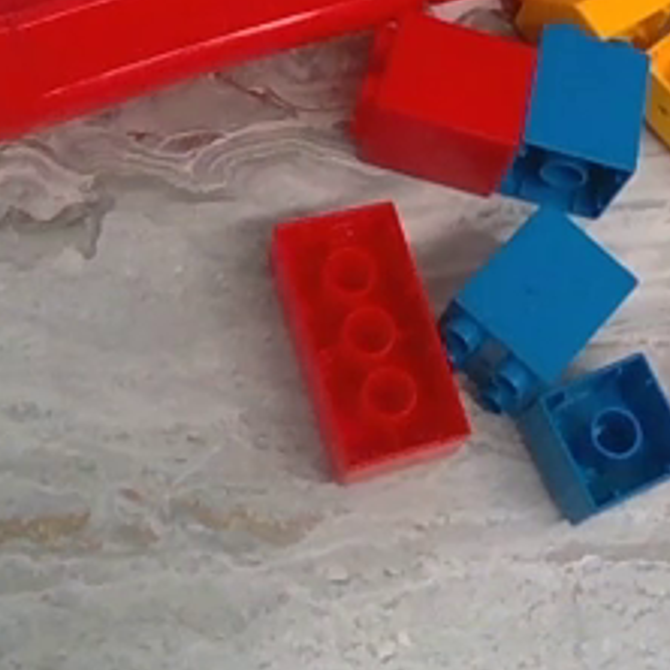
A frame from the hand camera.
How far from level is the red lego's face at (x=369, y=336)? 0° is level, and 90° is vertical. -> 4 degrees.
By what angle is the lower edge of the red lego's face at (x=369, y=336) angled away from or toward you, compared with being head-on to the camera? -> 18 degrees toward.
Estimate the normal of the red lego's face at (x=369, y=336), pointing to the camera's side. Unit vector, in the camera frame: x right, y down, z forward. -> [0.05, -0.32, -0.95]
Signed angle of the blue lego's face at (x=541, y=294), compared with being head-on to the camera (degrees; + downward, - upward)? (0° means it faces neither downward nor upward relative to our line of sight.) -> -21
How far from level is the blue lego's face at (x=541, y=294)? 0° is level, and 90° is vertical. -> 1 degree.
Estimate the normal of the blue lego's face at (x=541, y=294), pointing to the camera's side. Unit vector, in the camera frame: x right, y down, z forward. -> [0.11, -0.31, -0.94]
